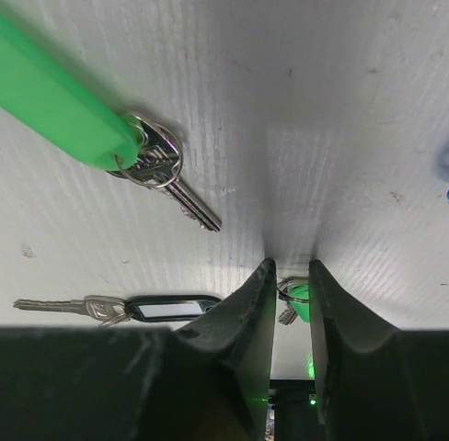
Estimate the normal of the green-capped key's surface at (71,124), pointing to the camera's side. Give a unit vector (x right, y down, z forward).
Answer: x=-0.18, y=0.82, z=-0.54
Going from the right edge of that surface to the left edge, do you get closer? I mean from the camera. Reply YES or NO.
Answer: NO
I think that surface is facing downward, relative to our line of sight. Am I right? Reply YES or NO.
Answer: YES
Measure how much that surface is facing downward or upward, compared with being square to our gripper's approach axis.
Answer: down by 5 degrees
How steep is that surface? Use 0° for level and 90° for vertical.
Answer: 6 degrees
